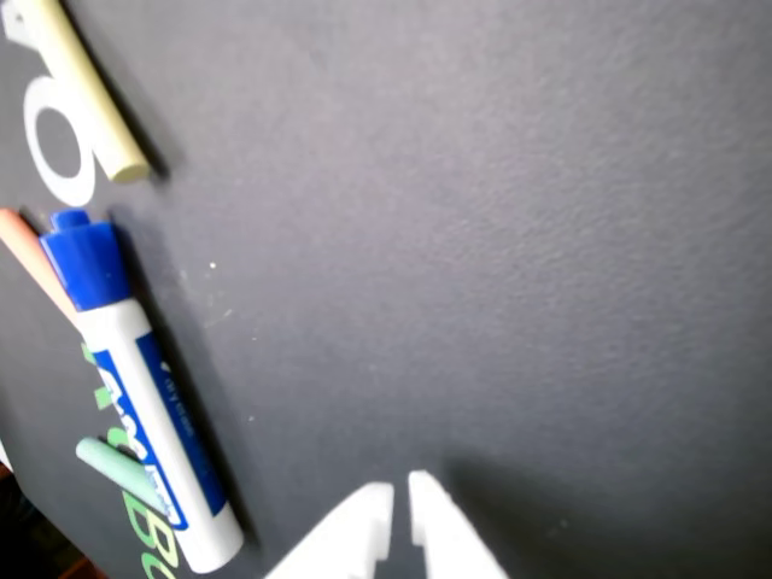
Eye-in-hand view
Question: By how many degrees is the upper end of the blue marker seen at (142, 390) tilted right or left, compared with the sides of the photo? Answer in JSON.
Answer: {"direction": "left", "degrees": 24}

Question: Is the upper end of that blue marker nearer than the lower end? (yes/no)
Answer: yes

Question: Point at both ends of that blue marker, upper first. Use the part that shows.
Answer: (63, 211) and (221, 566)

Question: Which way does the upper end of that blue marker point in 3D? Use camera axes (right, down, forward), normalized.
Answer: [-0.28, -0.94, -0.19]

